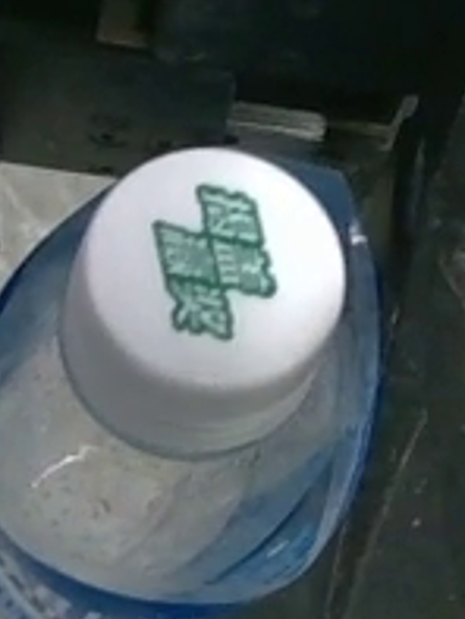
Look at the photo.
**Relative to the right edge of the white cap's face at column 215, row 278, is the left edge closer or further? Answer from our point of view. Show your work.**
Normal (right, down, forward): (0.15, -0.35, -0.93)
Result: closer

